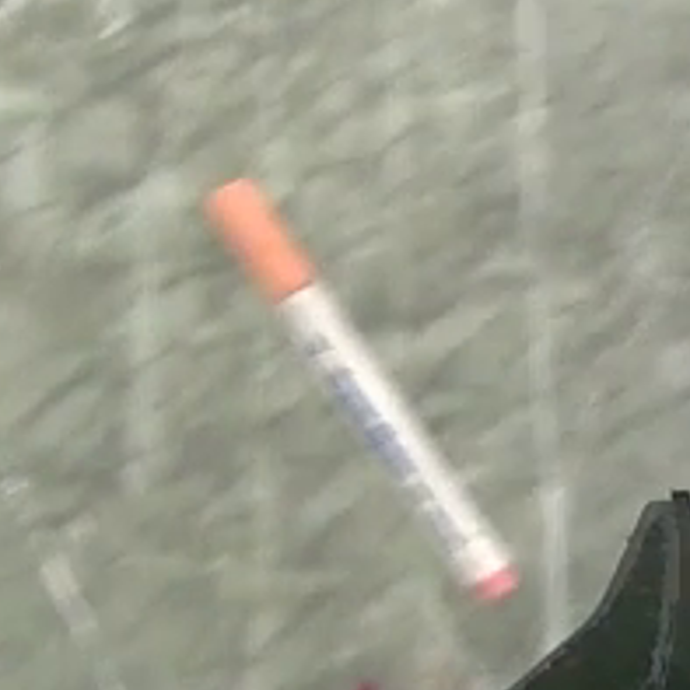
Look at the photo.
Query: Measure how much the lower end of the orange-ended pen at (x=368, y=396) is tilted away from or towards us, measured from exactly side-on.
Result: away from us by 7°
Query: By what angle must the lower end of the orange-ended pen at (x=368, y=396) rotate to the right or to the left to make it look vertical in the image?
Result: turn it to the left by 35°
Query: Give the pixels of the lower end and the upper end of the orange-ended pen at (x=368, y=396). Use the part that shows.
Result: (x=508, y=594) and (x=222, y=187)
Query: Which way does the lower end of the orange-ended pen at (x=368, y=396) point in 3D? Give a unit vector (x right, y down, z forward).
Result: x=0.55, y=0.83, z=0.07
